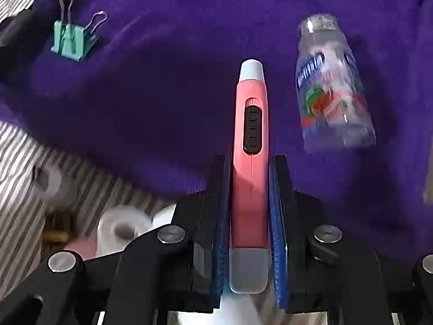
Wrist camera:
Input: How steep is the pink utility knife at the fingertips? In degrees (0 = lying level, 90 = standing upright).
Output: 2 deg.
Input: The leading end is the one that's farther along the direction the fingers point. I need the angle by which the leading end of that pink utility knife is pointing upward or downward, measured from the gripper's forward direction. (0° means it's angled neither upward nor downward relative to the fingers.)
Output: Upward by 41 deg.
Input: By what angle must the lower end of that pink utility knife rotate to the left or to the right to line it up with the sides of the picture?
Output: Turn it to the right by 1 deg.
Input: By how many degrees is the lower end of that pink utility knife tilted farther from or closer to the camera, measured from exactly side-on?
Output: Closer to the camera by 20 deg.
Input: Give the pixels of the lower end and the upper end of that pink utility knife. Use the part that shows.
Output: (x=249, y=293) and (x=251, y=59)
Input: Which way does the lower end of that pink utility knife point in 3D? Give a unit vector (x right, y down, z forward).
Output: (-0.05, 0.94, -0.35)
